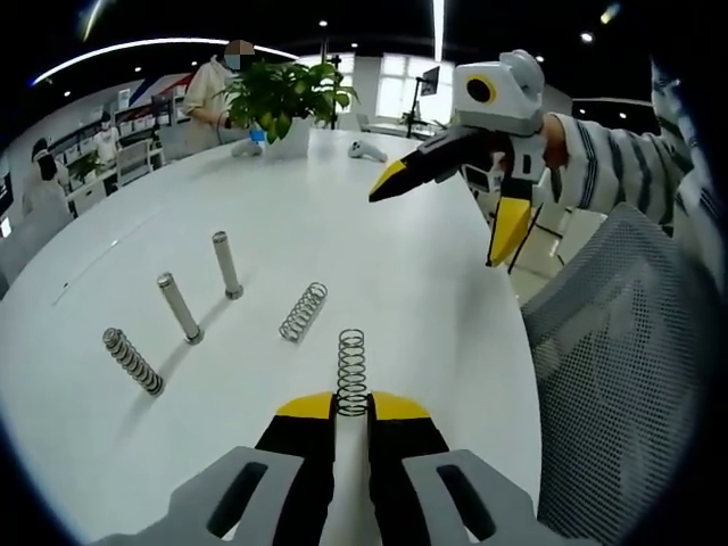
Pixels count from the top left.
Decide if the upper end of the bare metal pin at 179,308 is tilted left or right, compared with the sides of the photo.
Left

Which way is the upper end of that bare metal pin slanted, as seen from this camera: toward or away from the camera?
Toward the camera

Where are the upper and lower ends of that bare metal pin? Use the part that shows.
162,273 and 198,342

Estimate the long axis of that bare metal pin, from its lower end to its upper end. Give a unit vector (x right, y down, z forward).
x=0.10, y=-0.79, z=-0.61

